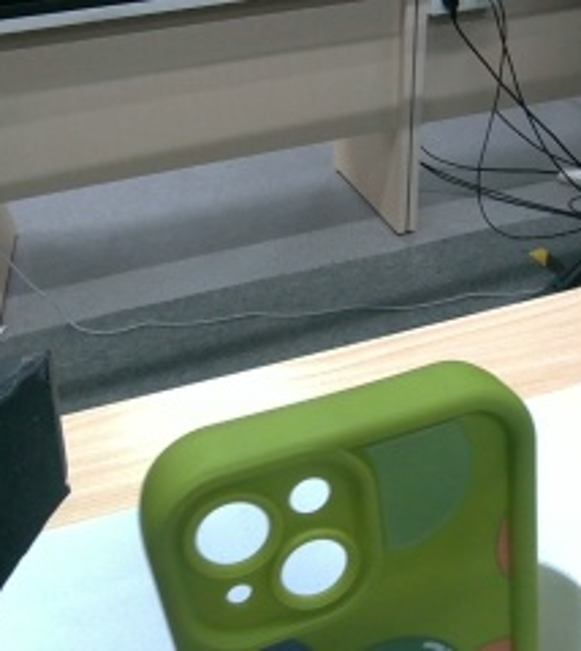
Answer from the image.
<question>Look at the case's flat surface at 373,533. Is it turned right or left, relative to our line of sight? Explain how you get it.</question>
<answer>Normal (right, down, forward): x=0.28, y=0.31, z=-0.91
Result: right</answer>
